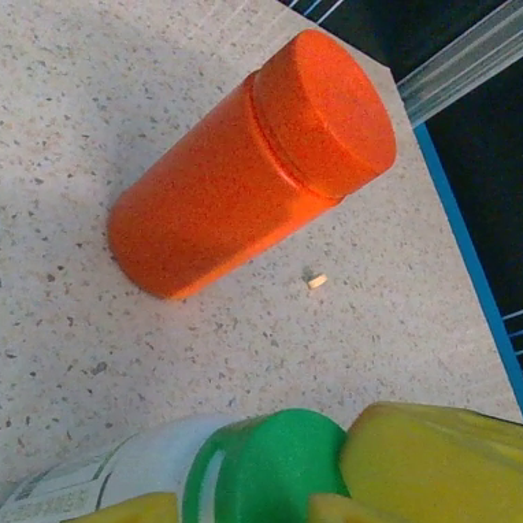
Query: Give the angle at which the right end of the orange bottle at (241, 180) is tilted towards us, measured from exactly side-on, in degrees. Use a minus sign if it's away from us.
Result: 35
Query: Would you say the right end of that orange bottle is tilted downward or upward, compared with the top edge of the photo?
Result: up
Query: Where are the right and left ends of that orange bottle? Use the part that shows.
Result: (369, 79) and (125, 272)
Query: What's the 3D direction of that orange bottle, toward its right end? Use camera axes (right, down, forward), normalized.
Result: x=0.69, y=-0.43, z=-0.58
